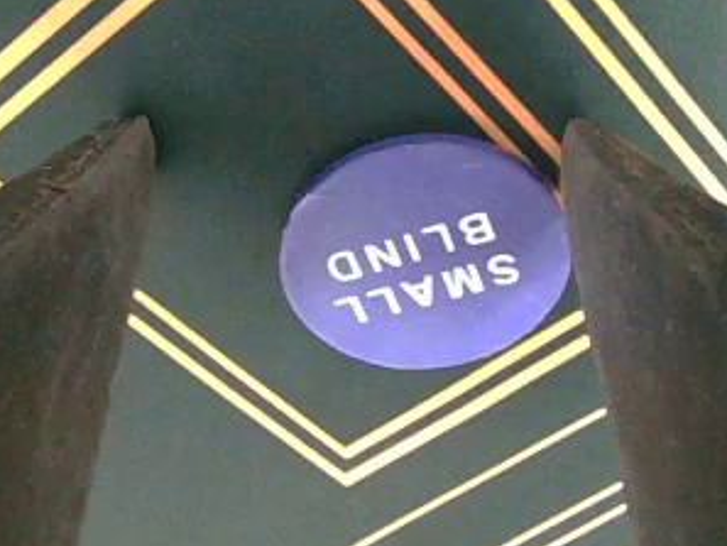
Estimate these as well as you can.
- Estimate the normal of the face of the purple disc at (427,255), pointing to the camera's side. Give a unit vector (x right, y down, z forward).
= (0.02, 0.67, -0.74)
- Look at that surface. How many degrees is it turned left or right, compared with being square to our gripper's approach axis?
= 1° right.
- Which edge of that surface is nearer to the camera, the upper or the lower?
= The upper edge.
